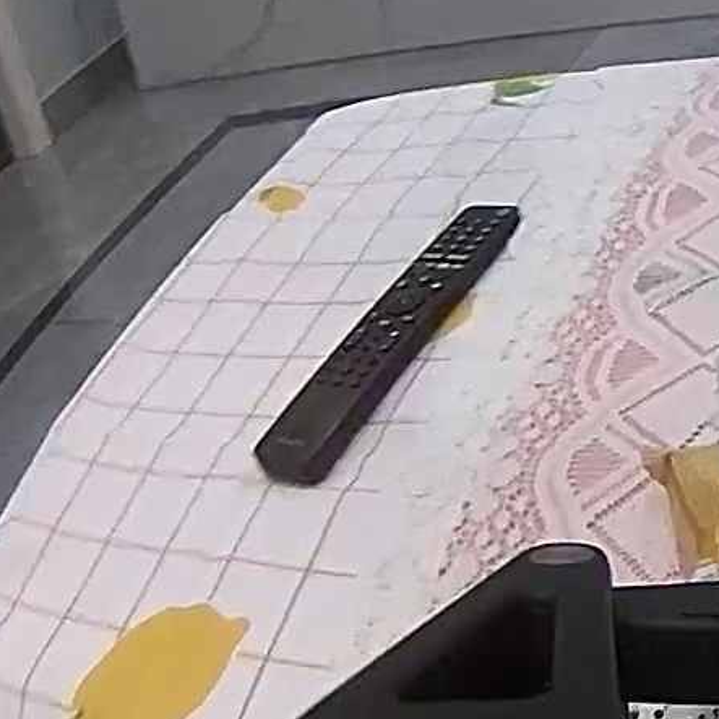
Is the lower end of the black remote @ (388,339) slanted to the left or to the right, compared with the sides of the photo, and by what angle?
left by 39°

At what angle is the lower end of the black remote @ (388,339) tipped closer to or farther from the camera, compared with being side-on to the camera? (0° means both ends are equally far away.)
closer by 39°

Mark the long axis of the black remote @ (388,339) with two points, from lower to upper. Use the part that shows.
(275,485) and (509,198)

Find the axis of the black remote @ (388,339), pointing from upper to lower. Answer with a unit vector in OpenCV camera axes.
[-0.55, 0.59, -0.59]

